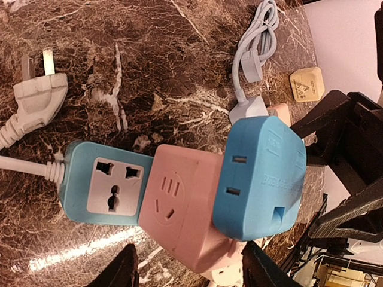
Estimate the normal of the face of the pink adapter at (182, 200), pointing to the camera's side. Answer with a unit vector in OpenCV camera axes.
[-0.72, -0.27, -0.64]
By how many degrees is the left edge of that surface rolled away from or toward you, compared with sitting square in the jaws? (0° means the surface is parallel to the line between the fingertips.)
46° away
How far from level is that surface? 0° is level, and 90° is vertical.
89°
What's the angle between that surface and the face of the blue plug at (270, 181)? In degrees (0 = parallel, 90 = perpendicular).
88°
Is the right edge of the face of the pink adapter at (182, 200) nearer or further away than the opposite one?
nearer
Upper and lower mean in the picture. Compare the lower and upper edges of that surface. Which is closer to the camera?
lower
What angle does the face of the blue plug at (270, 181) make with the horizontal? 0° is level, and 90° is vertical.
1°
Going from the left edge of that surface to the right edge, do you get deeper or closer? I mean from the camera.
deeper
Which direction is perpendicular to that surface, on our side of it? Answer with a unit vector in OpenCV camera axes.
[0.64, 0.03, -0.77]
